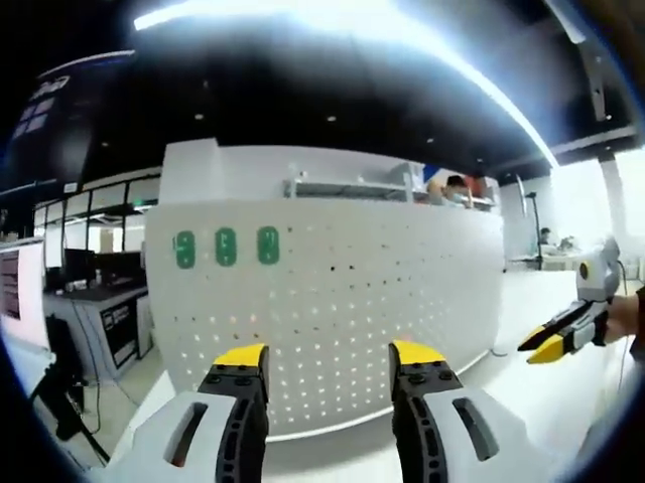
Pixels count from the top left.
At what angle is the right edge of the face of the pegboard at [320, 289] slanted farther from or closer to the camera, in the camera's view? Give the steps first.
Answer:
Normal (right, down, forward): x=0.29, y=-0.05, z=-0.95
Result: farther by 17 degrees
